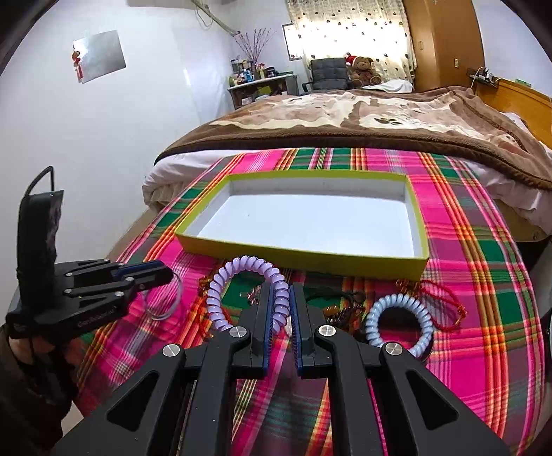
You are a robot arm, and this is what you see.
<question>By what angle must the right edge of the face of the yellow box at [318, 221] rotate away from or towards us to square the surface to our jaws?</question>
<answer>Turn it away from us by 11 deg.</answer>
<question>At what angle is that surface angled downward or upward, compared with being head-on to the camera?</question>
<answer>Up by 50 deg.</answer>
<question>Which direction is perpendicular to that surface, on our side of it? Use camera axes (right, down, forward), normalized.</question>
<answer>(-0.20, -0.74, -0.64)</answer>
